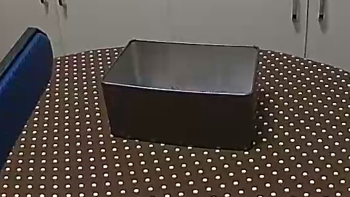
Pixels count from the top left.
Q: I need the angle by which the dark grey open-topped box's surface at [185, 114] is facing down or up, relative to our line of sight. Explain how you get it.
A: Normal (right, down, forward): [-0.23, 0.58, -0.79]
Result: 38° down
